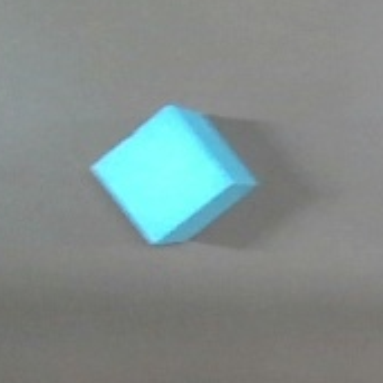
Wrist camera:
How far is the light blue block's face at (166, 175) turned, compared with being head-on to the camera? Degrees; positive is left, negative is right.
23
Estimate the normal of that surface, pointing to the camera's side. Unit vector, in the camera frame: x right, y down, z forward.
[-0.37, 0.00, -0.93]
